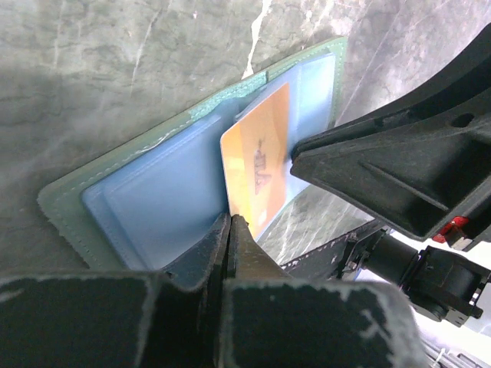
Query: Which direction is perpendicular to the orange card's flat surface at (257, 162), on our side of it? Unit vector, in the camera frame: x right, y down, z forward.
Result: (0.79, 0.35, -0.51)
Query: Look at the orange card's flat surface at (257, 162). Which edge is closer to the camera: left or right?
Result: the left edge
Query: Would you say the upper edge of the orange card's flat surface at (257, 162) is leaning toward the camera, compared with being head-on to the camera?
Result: yes
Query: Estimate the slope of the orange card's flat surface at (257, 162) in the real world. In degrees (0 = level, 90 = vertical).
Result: 6°
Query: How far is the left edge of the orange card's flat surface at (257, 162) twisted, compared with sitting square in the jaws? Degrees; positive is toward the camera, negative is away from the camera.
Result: 53
